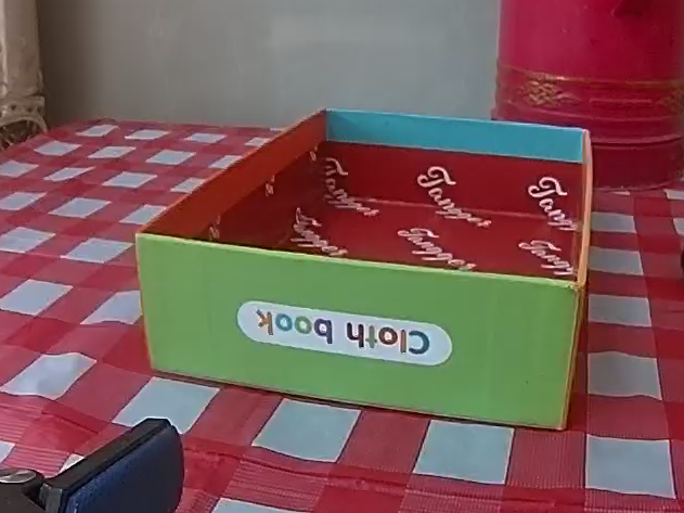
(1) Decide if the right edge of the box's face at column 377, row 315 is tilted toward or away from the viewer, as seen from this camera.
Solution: toward the viewer
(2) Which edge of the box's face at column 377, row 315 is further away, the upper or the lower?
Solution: the lower edge
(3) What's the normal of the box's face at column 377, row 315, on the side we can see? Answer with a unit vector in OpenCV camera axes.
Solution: x=-0.29, y=0.40, z=-0.87
